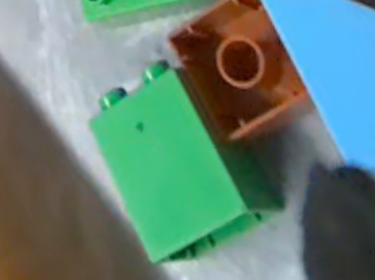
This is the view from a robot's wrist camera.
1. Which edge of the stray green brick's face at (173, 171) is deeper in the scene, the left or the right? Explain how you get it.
Normal (right, down, forward): x=-0.37, y=0.00, z=-0.93
Result: Left
